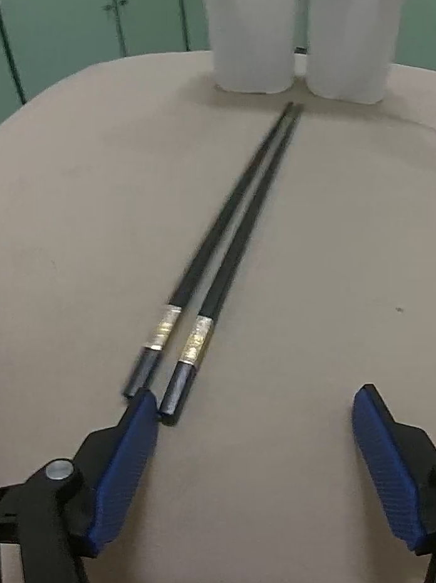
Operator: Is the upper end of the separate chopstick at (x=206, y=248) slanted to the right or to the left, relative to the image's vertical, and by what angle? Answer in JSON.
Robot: {"direction": "right", "degrees": 29}
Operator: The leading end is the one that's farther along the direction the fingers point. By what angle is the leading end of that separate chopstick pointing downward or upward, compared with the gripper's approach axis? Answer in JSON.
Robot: {"direction": "up", "degrees": 36}
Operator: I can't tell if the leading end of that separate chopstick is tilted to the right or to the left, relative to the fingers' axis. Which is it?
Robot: Right
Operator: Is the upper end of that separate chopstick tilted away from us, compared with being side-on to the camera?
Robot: Yep
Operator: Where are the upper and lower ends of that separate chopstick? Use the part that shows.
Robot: (x=291, y=102) and (x=129, y=399)
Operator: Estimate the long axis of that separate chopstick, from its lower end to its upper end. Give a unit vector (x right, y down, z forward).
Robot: x=0.35, y=-0.75, z=0.57
